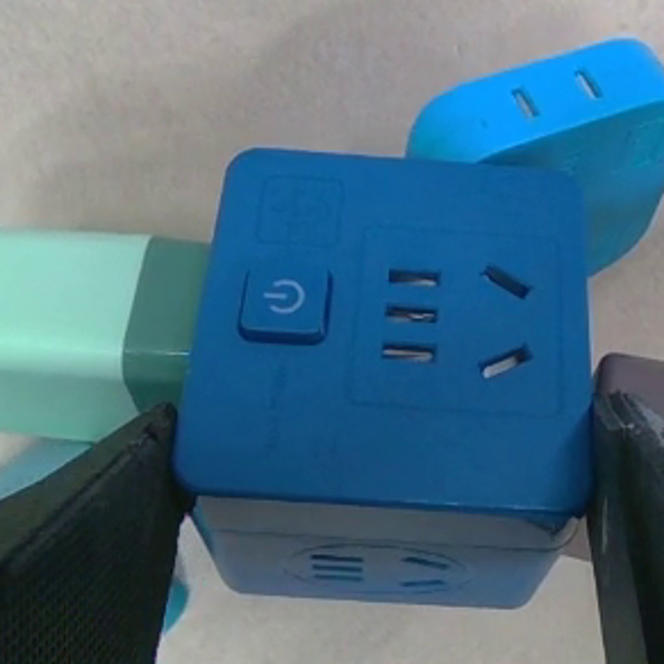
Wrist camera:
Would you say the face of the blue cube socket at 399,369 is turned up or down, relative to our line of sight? Up
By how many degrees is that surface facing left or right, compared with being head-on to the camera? 3 deg right
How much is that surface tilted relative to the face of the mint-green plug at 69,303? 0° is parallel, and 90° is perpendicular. 5 deg
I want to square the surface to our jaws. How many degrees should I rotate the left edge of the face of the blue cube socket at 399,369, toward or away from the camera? Turn it 5 deg away from the camera
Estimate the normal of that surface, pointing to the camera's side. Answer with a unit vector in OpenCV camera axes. [-0.01, -0.42, -0.91]
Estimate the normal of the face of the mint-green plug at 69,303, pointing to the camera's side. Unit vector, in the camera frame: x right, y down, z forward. [-0.08, -0.37, -0.92]
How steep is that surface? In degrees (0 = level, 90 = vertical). 38 deg
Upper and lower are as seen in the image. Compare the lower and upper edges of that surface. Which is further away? The upper edge
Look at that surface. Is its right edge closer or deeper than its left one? Closer
